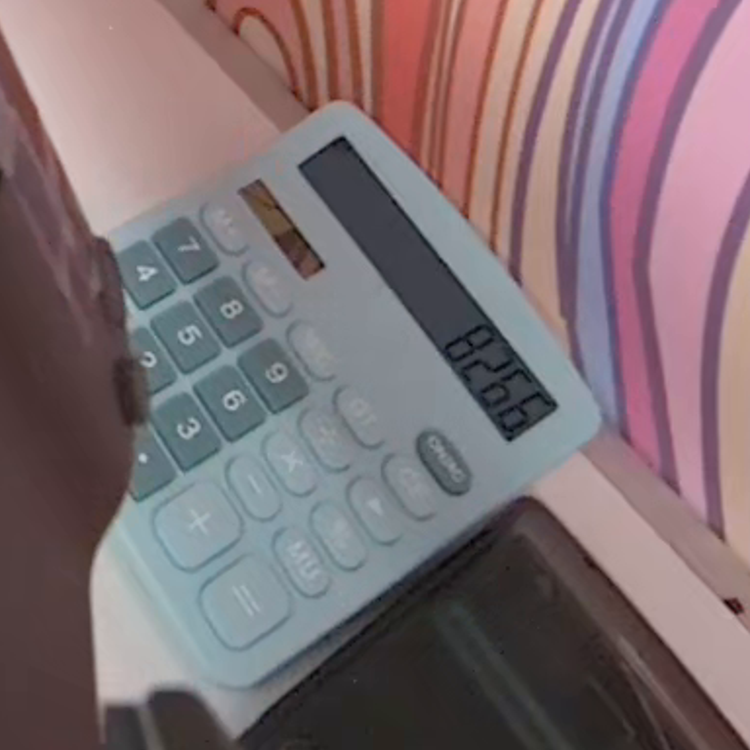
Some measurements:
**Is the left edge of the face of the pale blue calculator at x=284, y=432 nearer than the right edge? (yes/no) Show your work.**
Normal (right, down, forward): (0.42, -0.36, -0.83)
Result: yes

